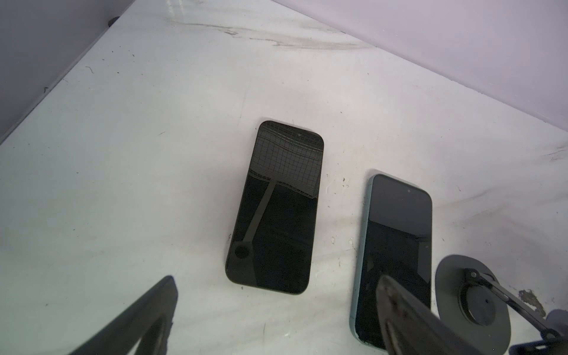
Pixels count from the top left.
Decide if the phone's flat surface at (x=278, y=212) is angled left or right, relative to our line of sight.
right
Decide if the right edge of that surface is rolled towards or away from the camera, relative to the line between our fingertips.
away
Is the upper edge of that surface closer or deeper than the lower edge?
deeper
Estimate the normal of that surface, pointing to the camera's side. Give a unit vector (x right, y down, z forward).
[0.23, -0.31, -0.92]
